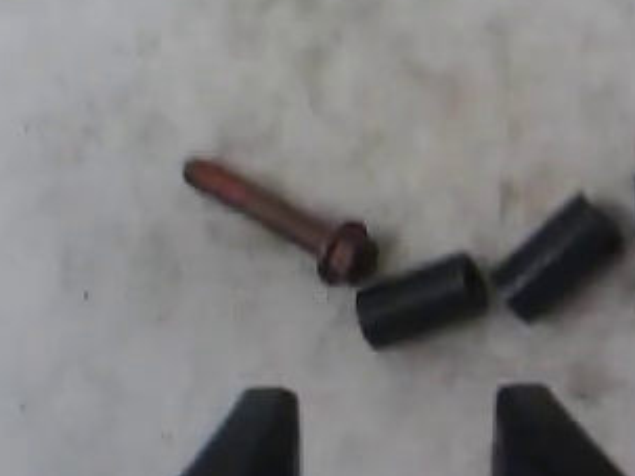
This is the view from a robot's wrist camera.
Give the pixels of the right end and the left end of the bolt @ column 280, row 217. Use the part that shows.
column 374, row 269 and column 185, row 164
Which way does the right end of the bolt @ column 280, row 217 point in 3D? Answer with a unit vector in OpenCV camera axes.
x=0.73, y=0.41, z=-0.55
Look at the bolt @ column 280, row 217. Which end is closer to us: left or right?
The right end
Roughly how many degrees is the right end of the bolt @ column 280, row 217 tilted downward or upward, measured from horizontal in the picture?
Downward by 29 degrees
